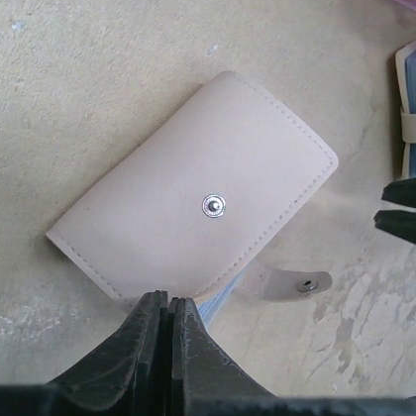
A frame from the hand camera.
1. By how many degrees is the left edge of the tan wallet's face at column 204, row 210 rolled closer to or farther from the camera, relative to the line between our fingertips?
5 degrees closer
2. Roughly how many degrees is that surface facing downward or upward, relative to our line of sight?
11 degrees up
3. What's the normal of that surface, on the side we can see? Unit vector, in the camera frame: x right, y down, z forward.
x=0.14, y=-0.19, z=-0.97
